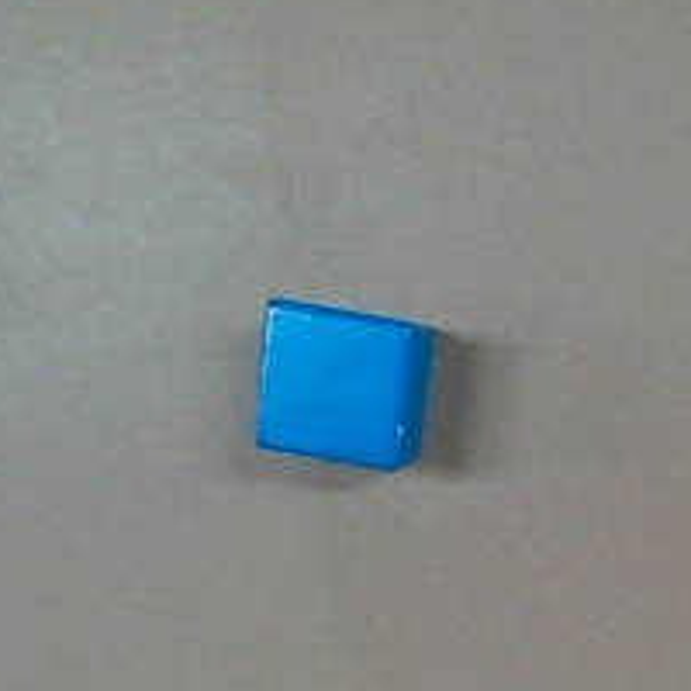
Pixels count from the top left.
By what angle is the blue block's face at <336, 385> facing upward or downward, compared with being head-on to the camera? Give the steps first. Normal (right, down, forward): x=-0.22, y=0.00, z=-0.97
Result: down by 1°
